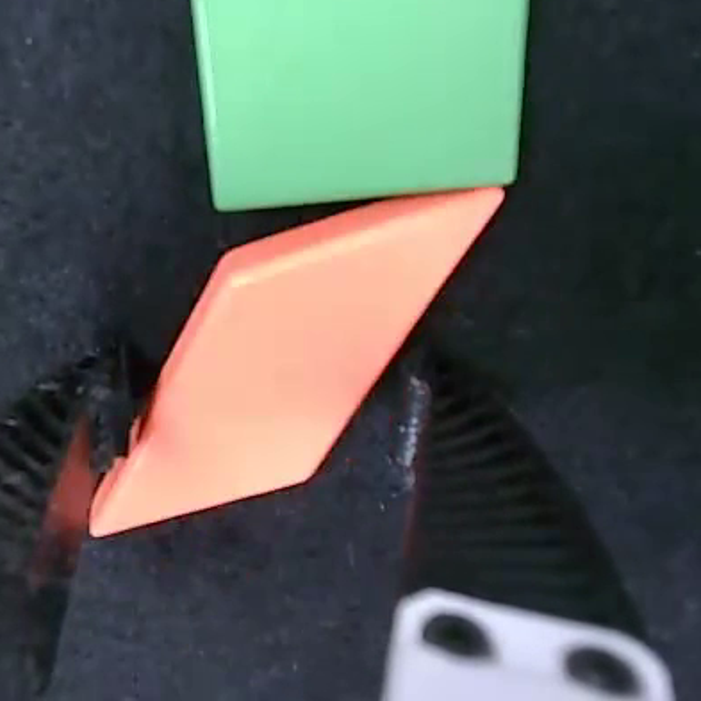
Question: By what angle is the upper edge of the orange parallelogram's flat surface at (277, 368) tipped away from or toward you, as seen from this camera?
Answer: toward by 40°

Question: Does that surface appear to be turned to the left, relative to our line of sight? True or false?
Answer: false

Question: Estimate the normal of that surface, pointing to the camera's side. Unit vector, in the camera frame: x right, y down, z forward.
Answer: (0.18, 0.62, -0.77)

